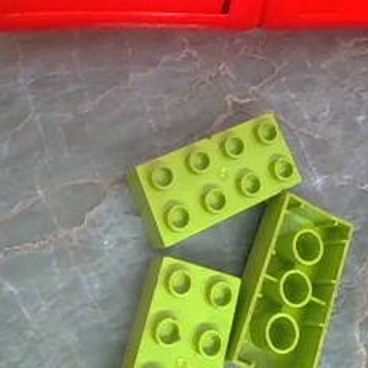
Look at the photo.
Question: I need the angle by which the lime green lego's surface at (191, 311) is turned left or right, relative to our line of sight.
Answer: right by 15 deg

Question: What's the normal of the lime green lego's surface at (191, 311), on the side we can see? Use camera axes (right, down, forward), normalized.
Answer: x=0.25, y=-0.14, z=-0.96

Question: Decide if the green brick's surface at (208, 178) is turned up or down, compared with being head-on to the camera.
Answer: up

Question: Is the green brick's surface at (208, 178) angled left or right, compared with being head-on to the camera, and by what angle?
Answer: right by 18 deg

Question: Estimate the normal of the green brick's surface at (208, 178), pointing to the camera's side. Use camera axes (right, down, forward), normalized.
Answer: x=0.28, y=-0.15, z=-0.95

